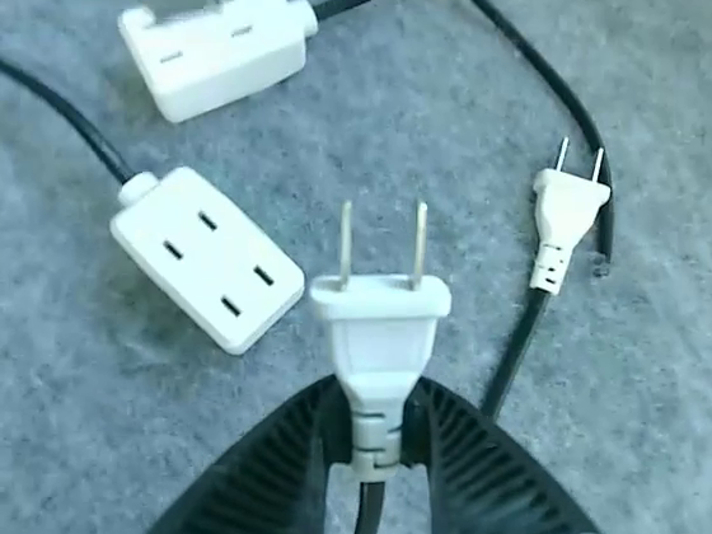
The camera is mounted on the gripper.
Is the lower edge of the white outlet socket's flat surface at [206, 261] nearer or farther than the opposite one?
nearer
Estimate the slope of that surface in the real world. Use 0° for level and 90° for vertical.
4°
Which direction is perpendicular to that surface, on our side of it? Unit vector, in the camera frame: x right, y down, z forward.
(0.11, -0.25, -0.96)
